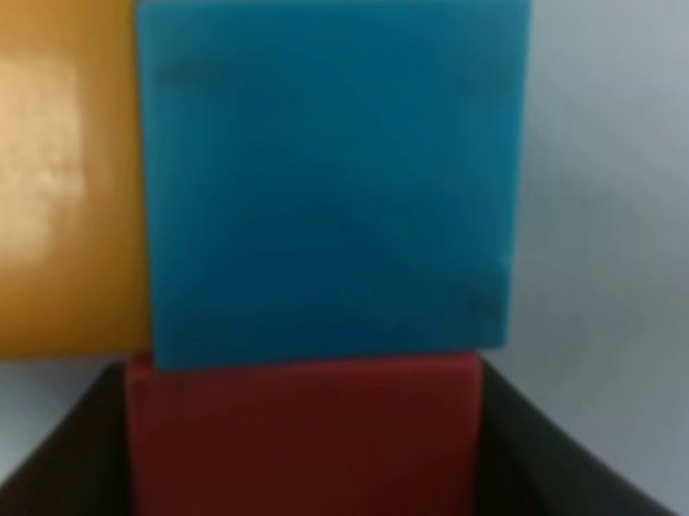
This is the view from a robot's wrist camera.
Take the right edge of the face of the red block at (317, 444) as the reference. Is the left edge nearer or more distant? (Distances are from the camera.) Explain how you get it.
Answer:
Normal (right, down, forward): x=0.17, y=0.35, z=-0.92
Result: Nearer.
